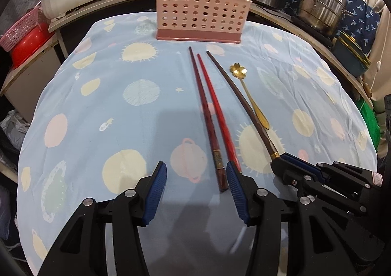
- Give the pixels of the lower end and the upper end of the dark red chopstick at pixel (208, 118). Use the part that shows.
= (224, 191) and (189, 46)
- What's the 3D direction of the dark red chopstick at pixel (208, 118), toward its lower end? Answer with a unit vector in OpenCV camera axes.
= x=0.15, y=0.87, z=-0.46
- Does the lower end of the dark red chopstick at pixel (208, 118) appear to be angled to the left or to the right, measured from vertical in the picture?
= right
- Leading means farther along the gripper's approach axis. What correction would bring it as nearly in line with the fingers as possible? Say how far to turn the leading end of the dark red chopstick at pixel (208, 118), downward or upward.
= turn it 42° down
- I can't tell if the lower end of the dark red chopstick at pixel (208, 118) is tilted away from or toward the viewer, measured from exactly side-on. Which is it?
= toward
